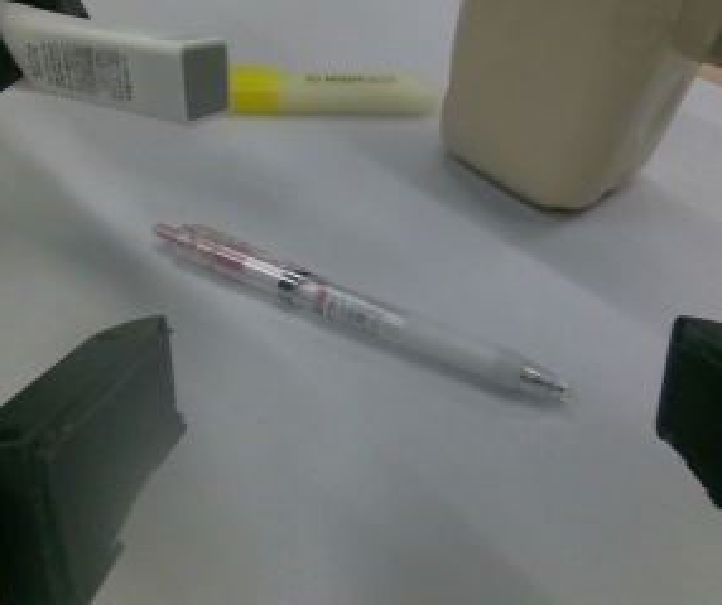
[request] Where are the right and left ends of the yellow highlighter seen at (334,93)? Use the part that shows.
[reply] (436,96) and (230,91)
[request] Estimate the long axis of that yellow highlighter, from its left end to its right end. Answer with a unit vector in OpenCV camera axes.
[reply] (0.99, -0.04, 0.15)
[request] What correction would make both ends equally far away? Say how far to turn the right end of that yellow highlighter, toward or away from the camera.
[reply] turn it toward the camera by 6°
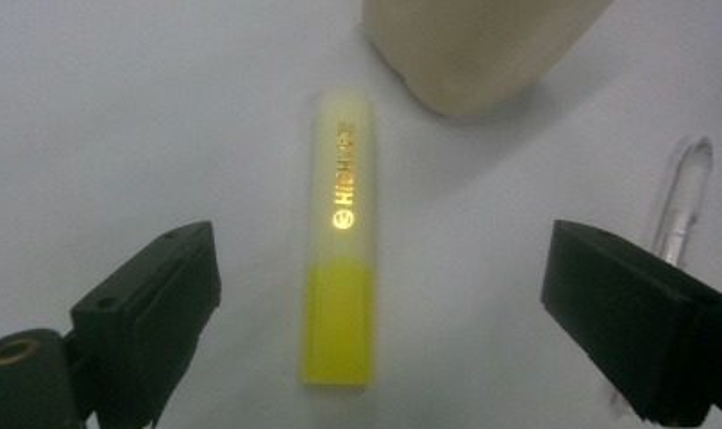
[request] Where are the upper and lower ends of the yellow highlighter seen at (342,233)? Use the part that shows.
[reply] (348,88) and (335,384)
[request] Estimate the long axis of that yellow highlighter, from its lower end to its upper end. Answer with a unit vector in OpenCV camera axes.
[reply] (0.02, -0.93, 0.37)
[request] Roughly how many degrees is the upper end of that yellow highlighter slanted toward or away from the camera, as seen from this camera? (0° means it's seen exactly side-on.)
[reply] away from the camera by 22°
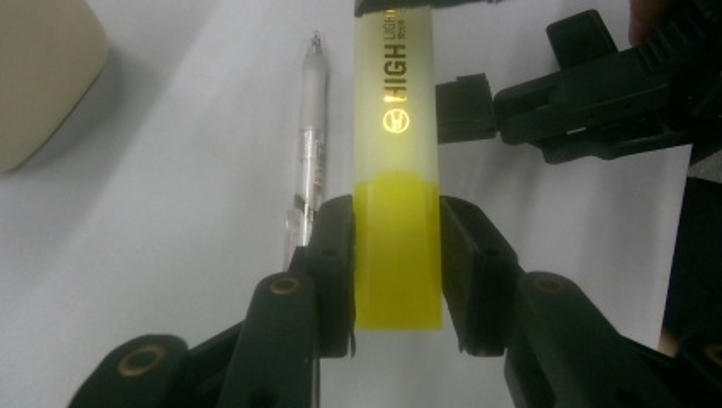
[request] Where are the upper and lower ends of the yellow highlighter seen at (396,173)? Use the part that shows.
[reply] (394,7) and (398,329)
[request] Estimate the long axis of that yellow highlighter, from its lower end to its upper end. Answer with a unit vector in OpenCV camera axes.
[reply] (0.01, -0.98, 0.21)
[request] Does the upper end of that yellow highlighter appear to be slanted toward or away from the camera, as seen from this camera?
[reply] away from the camera
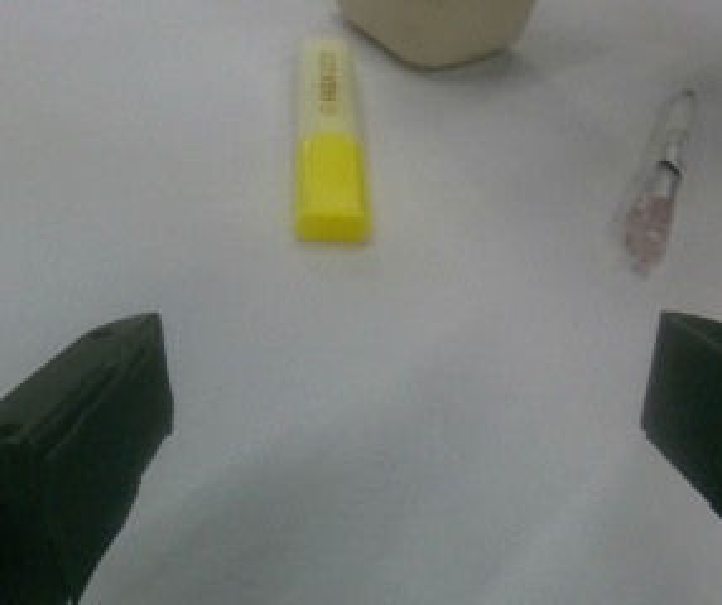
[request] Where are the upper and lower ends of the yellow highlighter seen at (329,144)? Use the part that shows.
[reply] (328,38) and (331,241)
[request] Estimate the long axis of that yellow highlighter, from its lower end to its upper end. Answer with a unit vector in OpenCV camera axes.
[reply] (-0.05, -0.79, 0.62)
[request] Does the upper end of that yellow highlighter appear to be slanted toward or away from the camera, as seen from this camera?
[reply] away from the camera
